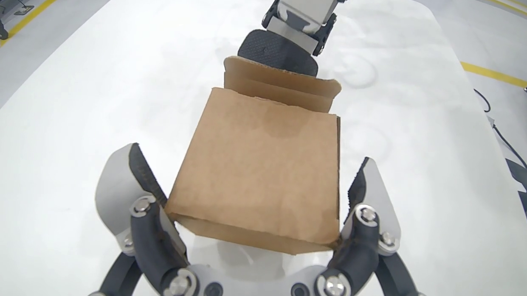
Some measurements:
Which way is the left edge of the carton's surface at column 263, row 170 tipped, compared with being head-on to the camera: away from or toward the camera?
Toward the camera.
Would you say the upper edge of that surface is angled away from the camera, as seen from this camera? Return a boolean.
True
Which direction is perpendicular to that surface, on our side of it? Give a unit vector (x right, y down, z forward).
x=0.16, y=-0.53, z=-0.83
